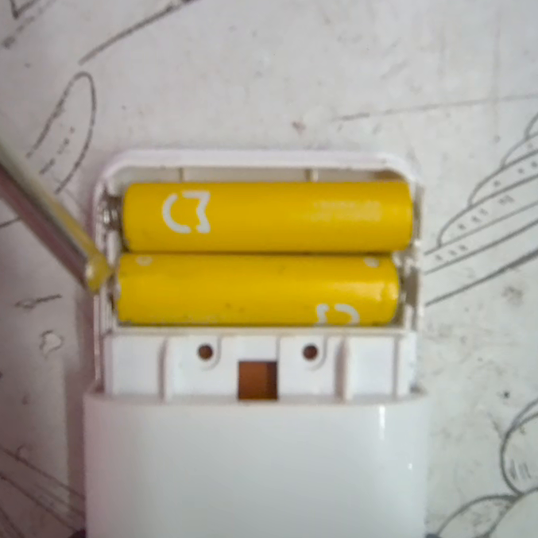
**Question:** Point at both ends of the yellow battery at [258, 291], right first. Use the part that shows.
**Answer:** [399, 289] and [116, 293]

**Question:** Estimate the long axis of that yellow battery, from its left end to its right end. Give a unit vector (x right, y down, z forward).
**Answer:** x=1.00, y=-0.01, z=0.06

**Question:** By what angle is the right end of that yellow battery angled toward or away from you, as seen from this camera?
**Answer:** 3° away

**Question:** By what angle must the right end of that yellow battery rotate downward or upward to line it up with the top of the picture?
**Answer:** Turn it 1° down

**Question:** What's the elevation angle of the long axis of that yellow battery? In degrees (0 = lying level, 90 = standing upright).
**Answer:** 0°

